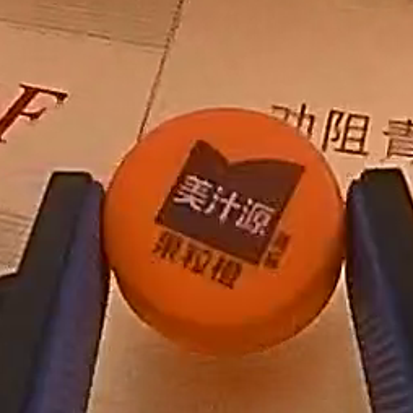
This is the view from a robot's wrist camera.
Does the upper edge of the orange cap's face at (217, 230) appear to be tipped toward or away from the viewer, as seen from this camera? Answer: away from the viewer
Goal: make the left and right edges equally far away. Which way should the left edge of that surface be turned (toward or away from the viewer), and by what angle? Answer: turn it 4 degrees toward the viewer
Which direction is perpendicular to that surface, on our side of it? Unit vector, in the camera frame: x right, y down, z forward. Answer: x=-0.08, y=-0.35, z=-0.93
